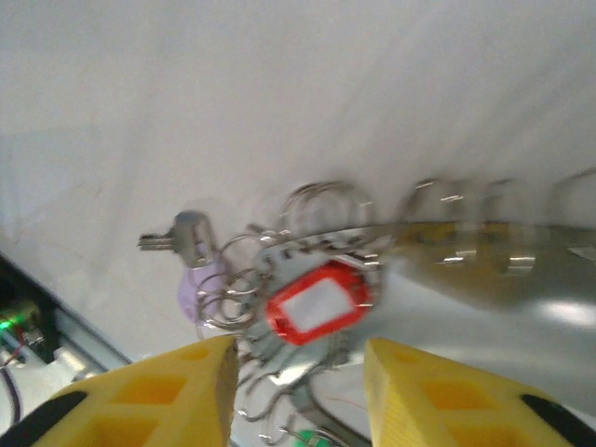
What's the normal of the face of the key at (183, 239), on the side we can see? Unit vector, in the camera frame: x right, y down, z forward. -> x=-0.50, y=0.32, z=-0.80
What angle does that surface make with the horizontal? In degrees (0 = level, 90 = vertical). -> 1 deg
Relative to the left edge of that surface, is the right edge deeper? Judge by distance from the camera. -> no
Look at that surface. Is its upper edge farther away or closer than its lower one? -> closer
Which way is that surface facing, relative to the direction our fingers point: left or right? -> left
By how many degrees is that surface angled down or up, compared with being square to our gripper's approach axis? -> 5 deg up
